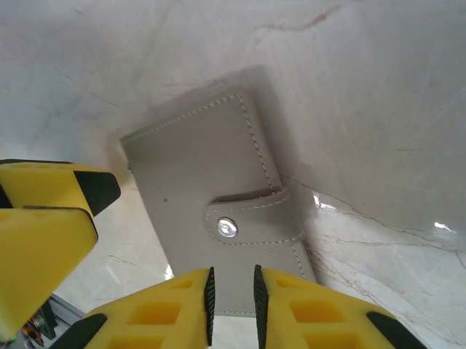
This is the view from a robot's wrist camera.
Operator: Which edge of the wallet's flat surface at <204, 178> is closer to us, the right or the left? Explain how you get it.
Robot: Normal (right, down, forward): [-0.49, 0.31, -0.81]
Result: The right edge
